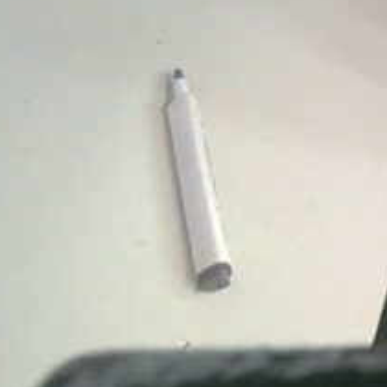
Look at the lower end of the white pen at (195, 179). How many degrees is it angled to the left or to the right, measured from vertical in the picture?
To the right by 11 degrees.
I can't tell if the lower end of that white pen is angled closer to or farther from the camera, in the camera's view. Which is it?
Closer to the camera.
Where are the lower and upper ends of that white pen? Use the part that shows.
(215, 289) and (174, 69)
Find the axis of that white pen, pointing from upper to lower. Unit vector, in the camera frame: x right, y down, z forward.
[0.15, 0.82, -0.55]
